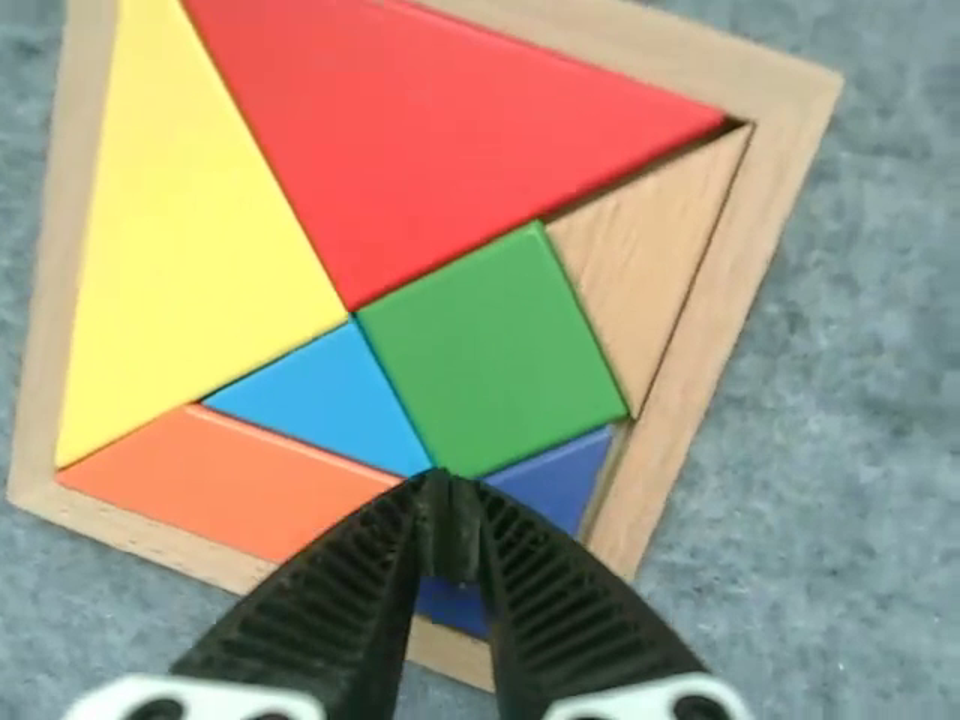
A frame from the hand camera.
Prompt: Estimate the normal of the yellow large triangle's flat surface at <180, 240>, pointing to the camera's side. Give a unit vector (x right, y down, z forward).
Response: (-0.15, 0.23, -0.96)

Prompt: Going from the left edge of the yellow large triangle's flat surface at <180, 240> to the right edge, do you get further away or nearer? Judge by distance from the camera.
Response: Nearer.

